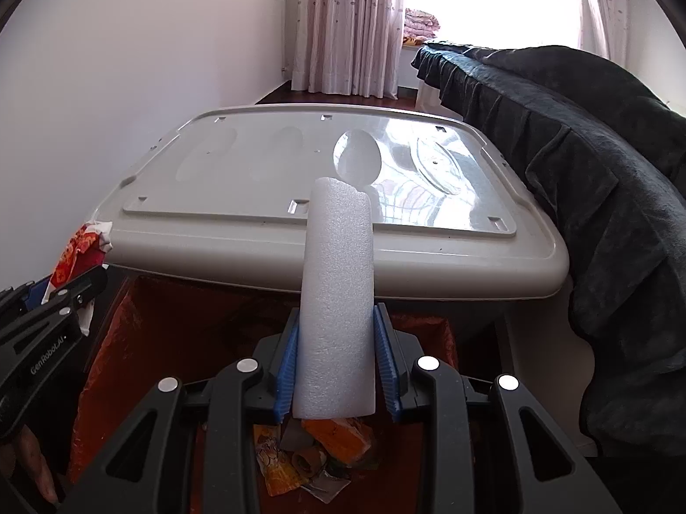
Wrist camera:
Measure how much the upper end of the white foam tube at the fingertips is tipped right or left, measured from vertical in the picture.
right by 1°
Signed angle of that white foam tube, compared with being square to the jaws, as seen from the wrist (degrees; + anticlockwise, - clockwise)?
-1
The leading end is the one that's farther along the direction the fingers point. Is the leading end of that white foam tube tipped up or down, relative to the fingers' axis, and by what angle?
up by 46°
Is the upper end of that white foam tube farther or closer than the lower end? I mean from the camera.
farther
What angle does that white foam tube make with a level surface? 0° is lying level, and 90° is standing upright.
14°
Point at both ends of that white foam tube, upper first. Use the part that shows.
(338,178) and (335,420)
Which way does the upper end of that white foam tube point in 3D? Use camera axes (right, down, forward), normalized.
[0.00, -0.88, 0.47]
